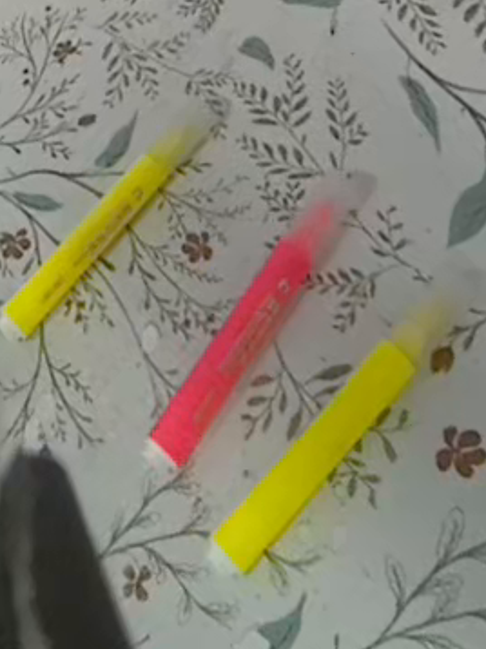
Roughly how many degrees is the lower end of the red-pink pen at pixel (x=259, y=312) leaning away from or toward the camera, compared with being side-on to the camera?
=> 17 deg toward.
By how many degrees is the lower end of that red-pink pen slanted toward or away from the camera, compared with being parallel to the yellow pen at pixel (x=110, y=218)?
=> 5 deg toward.
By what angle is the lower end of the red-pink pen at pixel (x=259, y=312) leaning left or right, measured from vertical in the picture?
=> 34 deg left.
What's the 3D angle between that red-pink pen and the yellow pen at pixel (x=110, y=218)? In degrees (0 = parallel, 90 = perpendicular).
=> 8 deg.
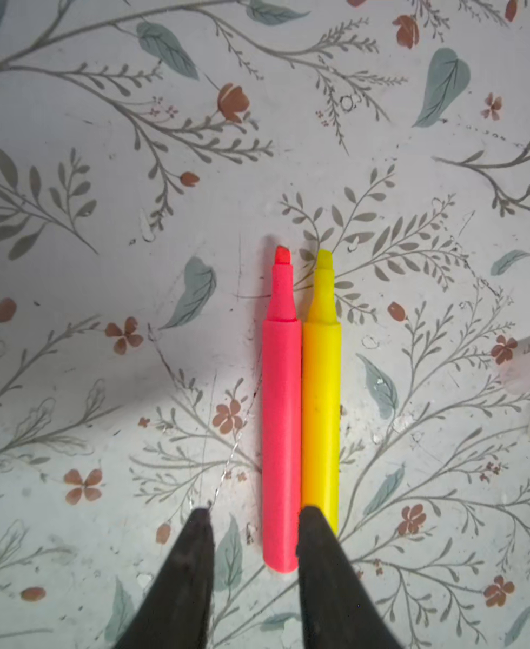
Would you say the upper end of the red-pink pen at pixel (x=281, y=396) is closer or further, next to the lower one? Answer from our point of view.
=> Closer.
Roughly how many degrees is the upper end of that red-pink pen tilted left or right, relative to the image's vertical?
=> 0 deg.
